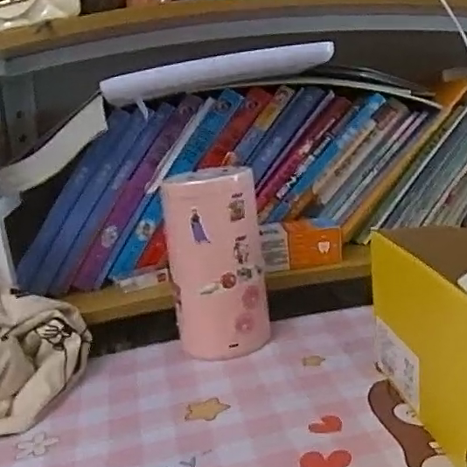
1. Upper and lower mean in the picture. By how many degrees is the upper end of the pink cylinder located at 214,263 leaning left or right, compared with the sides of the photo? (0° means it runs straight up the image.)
6 degrees left
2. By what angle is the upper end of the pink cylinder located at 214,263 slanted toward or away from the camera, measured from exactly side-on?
15 degrees toward
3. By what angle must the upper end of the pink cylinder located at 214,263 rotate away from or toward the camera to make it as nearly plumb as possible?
Turn it 1 degree toward the camera
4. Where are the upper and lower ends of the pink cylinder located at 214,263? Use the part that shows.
206,168 and 225,358
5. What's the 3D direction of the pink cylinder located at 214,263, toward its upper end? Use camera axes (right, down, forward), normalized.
[-0.10, -0.97, -0.21]
